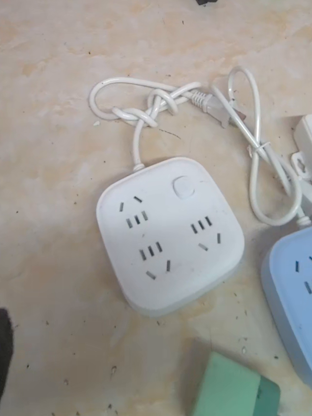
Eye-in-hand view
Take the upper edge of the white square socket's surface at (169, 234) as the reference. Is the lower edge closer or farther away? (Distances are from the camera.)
closer
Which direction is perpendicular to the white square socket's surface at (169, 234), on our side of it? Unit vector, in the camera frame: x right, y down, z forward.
(0.00, -0.41, -0.91)
